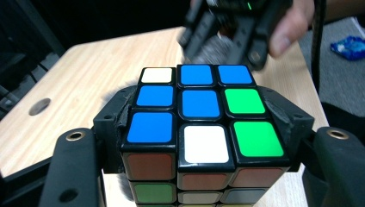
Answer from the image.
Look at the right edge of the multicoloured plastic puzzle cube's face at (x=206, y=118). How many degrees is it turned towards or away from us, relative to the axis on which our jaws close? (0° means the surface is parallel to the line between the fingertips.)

0°

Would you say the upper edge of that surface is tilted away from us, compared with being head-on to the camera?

yes

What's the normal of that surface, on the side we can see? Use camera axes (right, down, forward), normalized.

[0.00, -0.67, -0.74]

